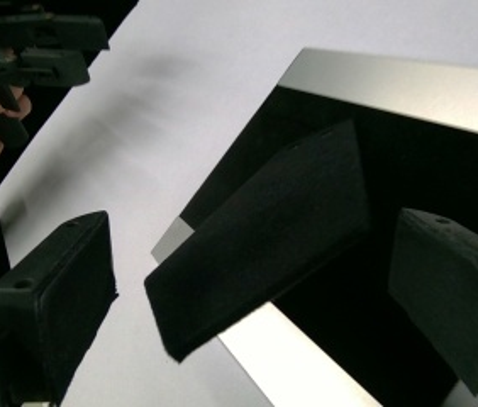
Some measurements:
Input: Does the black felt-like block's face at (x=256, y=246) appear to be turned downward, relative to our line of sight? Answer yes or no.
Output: No
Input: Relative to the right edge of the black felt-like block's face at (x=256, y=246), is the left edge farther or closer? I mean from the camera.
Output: Farther
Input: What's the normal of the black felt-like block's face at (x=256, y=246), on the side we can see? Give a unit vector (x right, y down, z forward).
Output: (-0.44, -0.86, -0.26)
